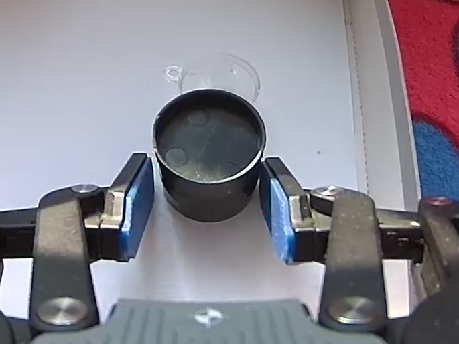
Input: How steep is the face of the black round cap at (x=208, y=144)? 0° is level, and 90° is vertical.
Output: 7°
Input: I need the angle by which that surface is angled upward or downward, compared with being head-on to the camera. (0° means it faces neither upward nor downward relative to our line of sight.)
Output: Up by 25°
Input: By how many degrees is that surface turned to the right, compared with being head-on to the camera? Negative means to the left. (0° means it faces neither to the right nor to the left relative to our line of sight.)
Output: 1
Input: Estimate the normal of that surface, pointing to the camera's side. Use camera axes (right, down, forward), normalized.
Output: (0.05, -0.38, -0.93)
